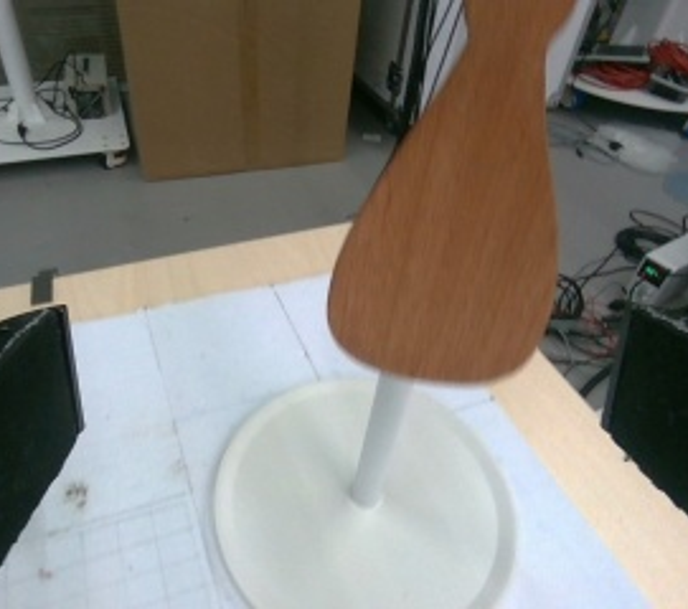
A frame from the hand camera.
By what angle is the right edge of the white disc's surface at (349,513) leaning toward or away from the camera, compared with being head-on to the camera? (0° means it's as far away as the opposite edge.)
away from the camera by 8°

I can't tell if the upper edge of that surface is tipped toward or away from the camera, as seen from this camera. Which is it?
away from the camera

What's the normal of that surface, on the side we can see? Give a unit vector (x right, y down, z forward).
x=0.10, y=-0.74, z=-0.67

